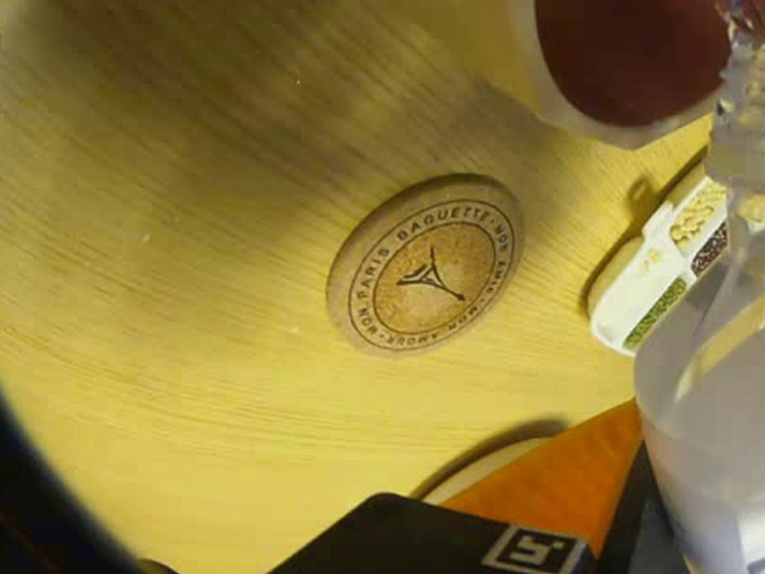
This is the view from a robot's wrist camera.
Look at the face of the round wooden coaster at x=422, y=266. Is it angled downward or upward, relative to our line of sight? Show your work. Normal (right, down, forward): x=0.52, y=0.53, z=-0.68
Result: Down.
